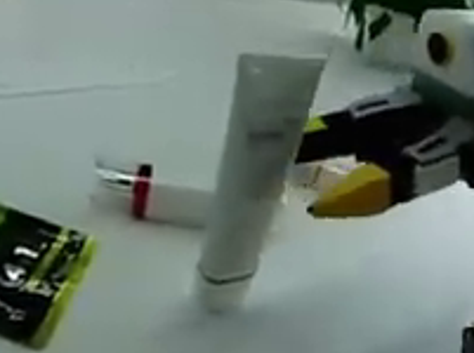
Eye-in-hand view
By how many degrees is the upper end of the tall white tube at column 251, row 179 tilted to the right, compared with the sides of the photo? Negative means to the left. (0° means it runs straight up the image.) 15
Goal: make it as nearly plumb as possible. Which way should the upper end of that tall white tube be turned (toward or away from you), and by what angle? Turn it toward me by 1°
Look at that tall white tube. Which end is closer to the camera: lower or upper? The upper end
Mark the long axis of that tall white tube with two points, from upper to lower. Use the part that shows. column 285, row 47 and column 214, row 310
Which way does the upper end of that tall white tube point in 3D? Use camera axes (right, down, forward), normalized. [0.21, -0.85, -0.48]
